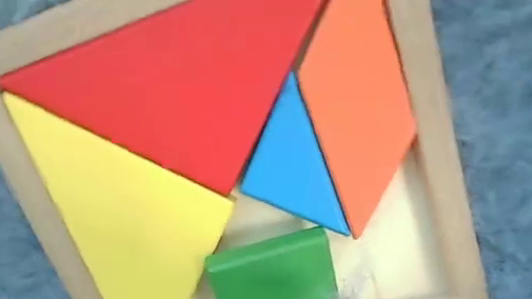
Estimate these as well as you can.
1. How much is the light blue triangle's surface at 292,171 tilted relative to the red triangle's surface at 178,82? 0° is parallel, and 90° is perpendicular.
2 deg
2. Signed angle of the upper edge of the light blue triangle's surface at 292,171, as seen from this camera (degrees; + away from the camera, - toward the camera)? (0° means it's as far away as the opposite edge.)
-12
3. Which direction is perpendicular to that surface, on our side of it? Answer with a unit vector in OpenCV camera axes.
(-0.03, 0.16, -0.99)
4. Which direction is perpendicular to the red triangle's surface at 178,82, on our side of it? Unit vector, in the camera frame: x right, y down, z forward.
(-0.04, 0.13, -0.99)
